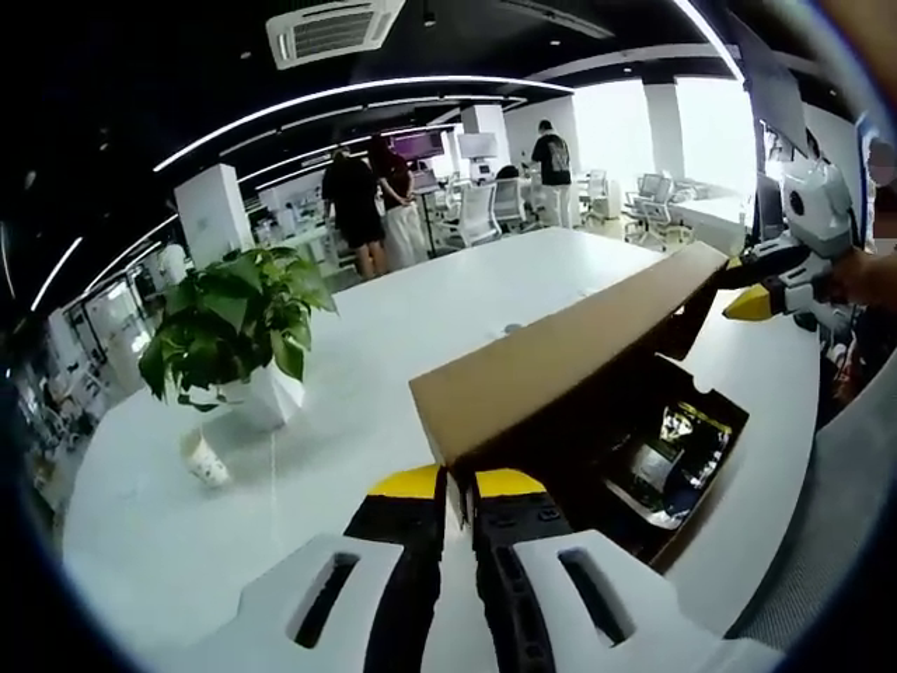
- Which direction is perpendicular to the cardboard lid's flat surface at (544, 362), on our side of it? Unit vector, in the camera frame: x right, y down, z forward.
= [-0.08, -0.76, -0.65]
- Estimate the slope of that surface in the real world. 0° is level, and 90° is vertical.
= 10 degrees
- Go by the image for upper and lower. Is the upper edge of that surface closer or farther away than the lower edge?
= farther away
